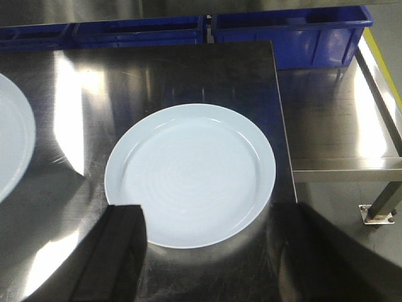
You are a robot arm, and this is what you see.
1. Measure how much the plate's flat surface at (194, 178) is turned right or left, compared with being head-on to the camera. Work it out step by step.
Normal (right, down, forward): [-0.09, -0.60, -0.80]
Result: left by 7°
